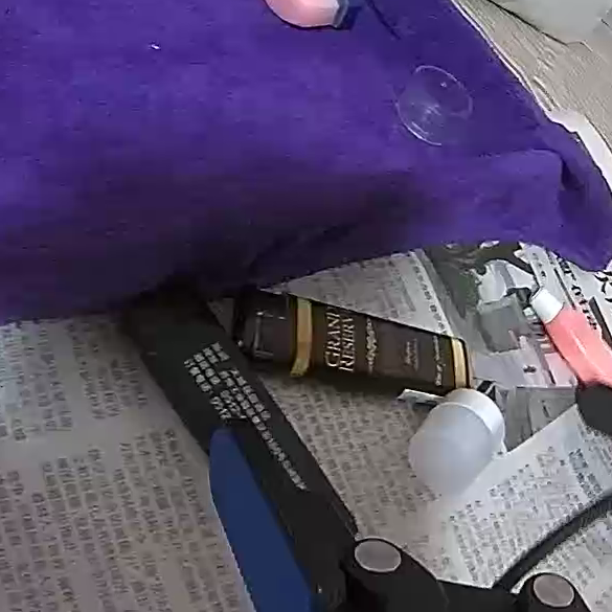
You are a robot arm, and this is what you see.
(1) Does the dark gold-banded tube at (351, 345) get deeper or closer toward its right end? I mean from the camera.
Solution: Deeper.
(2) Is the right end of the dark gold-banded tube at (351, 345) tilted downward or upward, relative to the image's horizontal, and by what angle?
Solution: Down by 12°.
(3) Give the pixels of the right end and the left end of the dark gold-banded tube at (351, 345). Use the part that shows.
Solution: (472, 372) and (228, 319)
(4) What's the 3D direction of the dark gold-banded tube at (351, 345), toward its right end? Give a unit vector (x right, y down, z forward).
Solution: [0.89, 0.21, 0.41]
